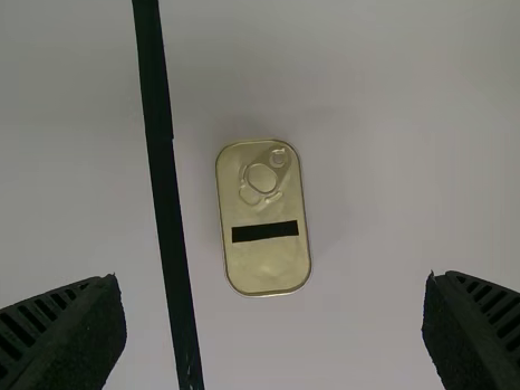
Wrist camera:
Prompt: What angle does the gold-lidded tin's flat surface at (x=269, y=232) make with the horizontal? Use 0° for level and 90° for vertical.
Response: 2 degrees

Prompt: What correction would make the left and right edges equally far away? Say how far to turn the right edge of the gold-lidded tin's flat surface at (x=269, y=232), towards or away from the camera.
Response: turn it 2 degrees towards the camera

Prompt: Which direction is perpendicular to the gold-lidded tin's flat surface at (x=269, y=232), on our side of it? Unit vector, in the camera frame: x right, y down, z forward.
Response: x=0.01, y=-0.18, z=-0.98

